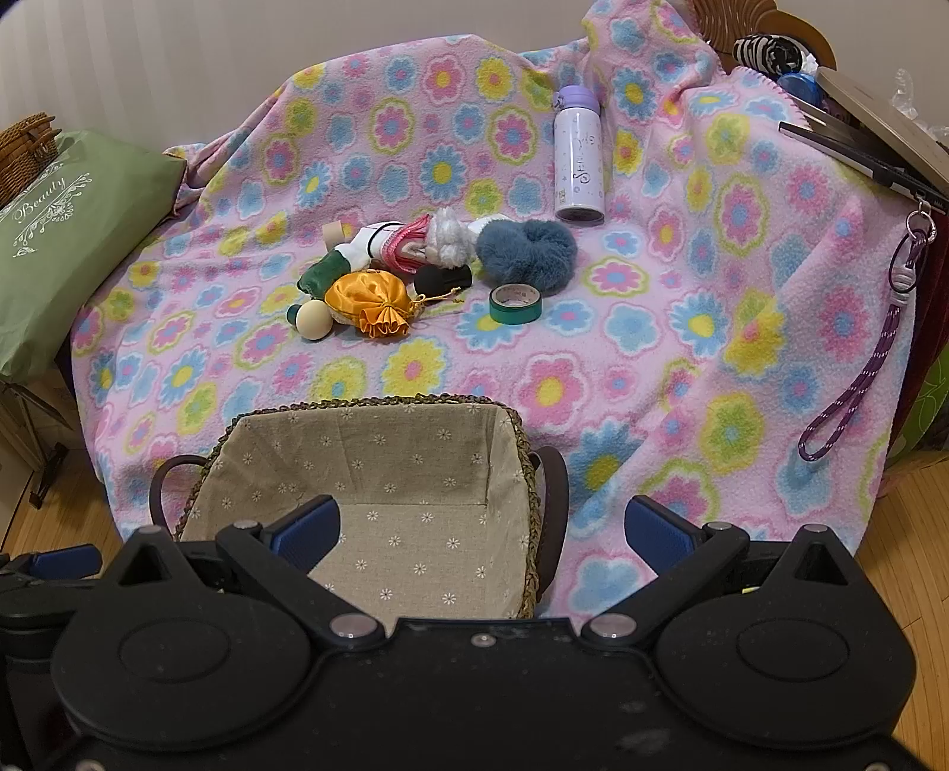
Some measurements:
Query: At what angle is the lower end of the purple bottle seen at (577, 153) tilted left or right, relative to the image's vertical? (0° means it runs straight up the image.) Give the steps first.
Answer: Ends: lower (577, 223); upper (576, 85)
Result: 0°
